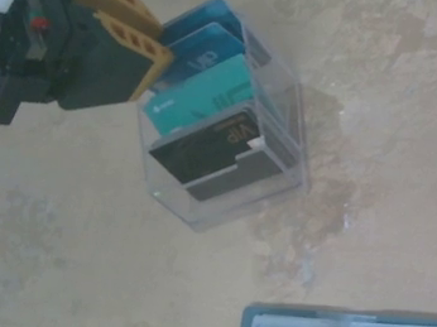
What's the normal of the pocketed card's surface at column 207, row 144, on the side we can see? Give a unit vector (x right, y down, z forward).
[-0.31, 0.60, -0.74]
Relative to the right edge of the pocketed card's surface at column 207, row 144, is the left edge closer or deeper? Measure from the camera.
Deeper.
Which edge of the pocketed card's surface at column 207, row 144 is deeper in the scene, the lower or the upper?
The lower edge.
